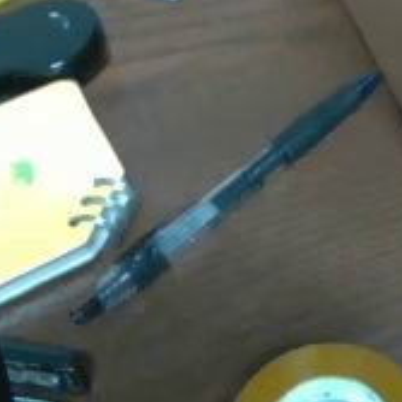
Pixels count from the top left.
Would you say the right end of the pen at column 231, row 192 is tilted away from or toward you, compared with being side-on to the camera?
Away from me

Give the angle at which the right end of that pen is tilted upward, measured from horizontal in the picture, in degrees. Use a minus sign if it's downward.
39

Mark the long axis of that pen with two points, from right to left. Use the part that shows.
column 377, row 74 and column 72, row 321

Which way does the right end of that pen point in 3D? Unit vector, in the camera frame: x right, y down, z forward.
x=0.74, y=-0.59, z=0.32

